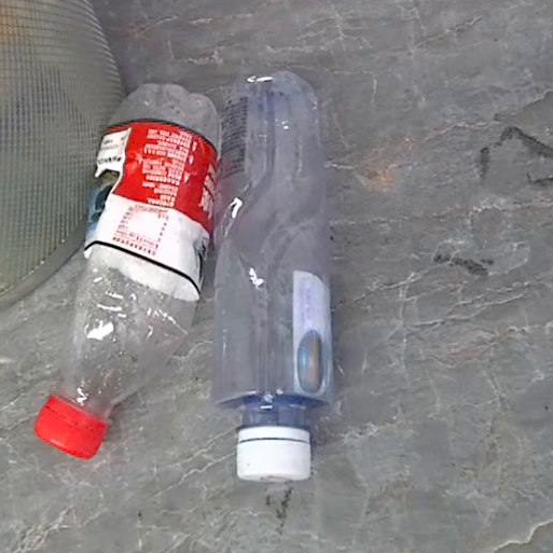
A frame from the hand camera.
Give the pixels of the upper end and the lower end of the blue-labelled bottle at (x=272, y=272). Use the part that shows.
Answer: (x=268, y=72) and (x=276, y=480)
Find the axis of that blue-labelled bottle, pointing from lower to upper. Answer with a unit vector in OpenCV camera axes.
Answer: (-0.02, -0.96, 0.28)
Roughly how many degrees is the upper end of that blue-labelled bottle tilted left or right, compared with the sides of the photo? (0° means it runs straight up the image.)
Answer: left by 1 deg
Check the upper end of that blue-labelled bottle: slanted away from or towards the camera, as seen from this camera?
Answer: away from the camera
